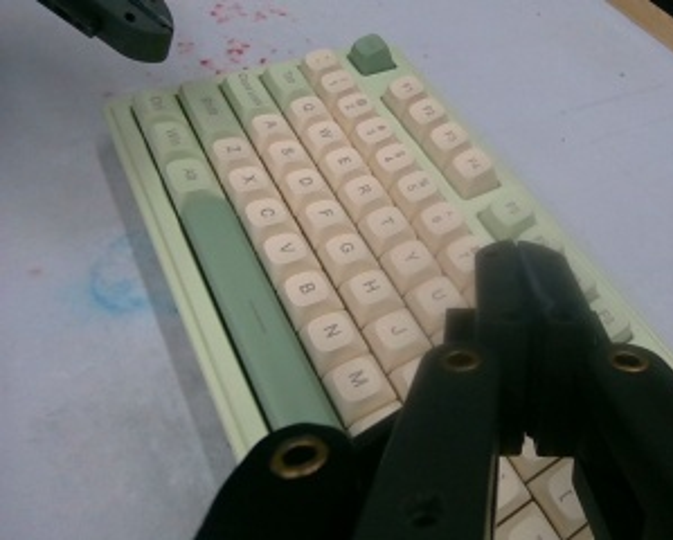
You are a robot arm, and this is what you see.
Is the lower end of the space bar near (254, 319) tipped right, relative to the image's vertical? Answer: Yes.
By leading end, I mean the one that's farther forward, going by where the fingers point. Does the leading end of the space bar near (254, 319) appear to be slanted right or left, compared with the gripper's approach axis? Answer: Left.
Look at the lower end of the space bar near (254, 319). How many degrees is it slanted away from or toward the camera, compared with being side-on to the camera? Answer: Toward by 35°.
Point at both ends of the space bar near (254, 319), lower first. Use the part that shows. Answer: (309, 442) and (198, 192)
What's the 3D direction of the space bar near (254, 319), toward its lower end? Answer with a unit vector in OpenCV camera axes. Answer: [0.40, 0.73, -0.56]
